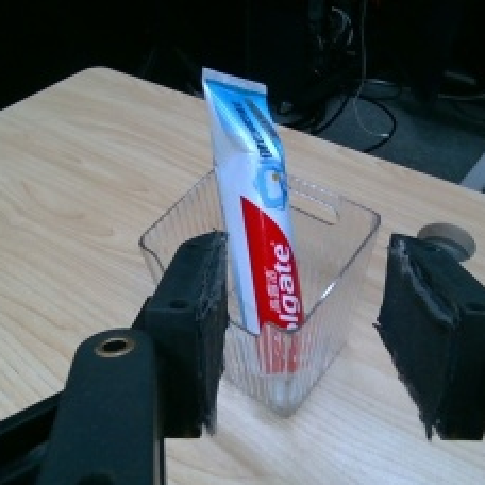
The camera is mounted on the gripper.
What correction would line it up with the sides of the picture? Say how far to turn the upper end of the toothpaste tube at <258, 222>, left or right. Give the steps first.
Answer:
Ends: upper <233, 64>; lower <281, 373>
Result: turn it 9° right
